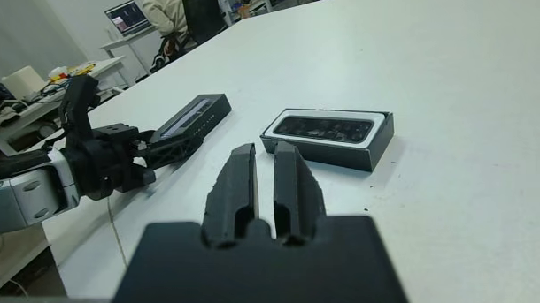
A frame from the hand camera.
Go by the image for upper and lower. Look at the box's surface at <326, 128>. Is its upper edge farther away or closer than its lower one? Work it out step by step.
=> Normal (right, down, forward): [-0.32, -0.76, -0.56]
Result: farther away
